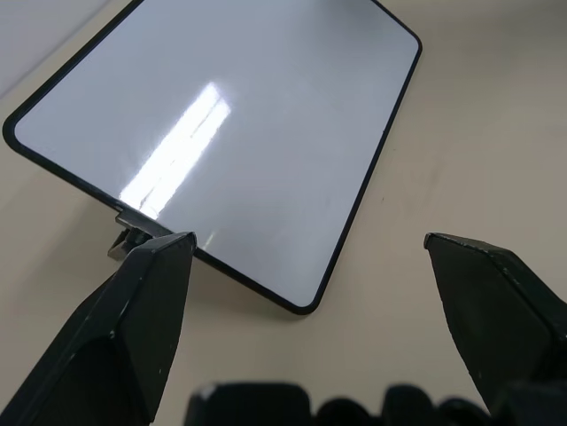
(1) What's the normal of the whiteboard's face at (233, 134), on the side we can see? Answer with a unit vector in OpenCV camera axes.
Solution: [0.40, -0.24, -0.89]
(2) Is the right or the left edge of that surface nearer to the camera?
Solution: Left
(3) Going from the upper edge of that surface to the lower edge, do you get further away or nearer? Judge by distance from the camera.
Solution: Nearer
